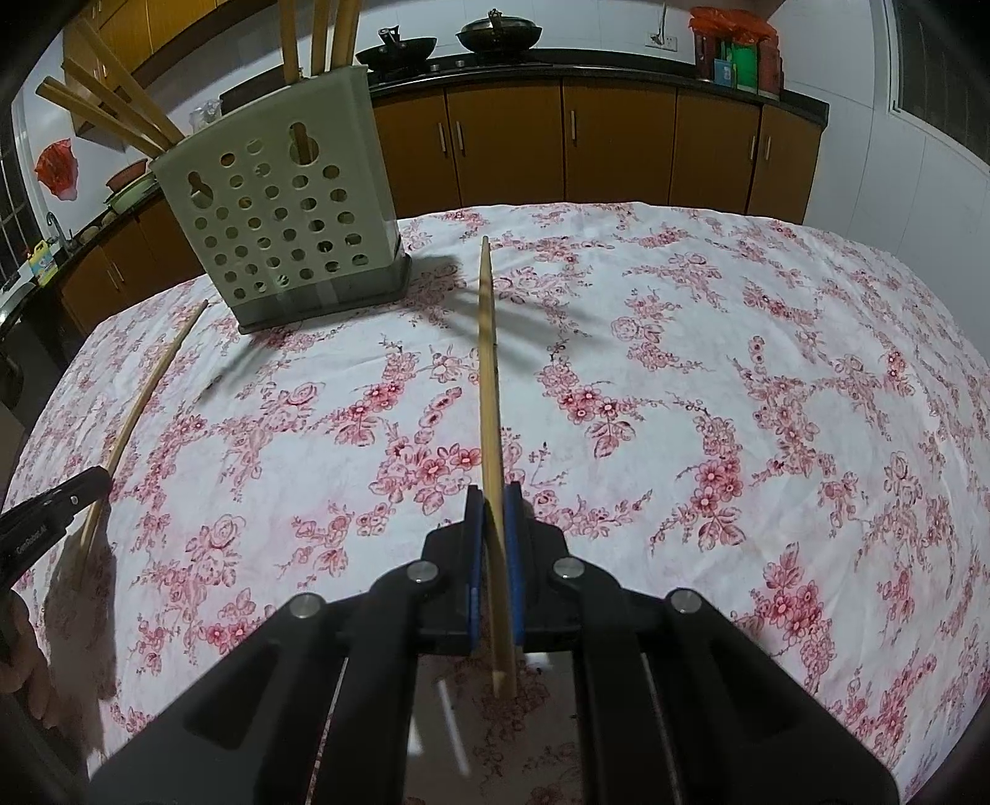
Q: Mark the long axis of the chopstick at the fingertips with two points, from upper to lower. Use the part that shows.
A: <484, 236> and <502, 698>
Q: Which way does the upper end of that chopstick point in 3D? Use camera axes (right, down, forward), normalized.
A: x=-0.04, y=-0.77, z=0.64
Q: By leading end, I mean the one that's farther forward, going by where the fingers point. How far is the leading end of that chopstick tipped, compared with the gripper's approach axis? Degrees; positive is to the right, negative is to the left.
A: -2
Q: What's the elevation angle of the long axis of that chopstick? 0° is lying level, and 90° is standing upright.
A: 1 deg
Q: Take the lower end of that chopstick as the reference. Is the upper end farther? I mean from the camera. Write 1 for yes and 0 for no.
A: 1
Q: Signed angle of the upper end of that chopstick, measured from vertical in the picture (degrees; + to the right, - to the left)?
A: -2
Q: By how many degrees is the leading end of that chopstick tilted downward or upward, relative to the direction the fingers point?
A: 36 deg upward
